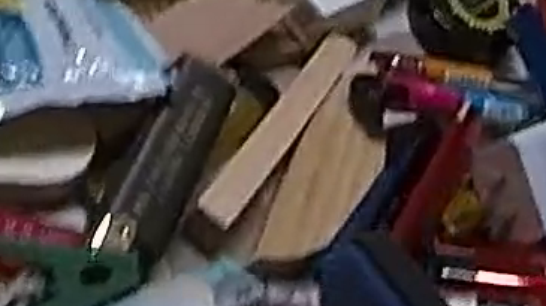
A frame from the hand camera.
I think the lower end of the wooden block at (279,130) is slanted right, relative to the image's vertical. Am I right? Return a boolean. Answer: false
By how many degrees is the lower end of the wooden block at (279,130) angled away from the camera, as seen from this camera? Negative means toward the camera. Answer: -42
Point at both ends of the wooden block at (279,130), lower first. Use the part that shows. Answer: (206,221) and (350,37)
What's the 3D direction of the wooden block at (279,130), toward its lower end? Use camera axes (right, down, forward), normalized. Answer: (-0.47, 0.60, -0.64)
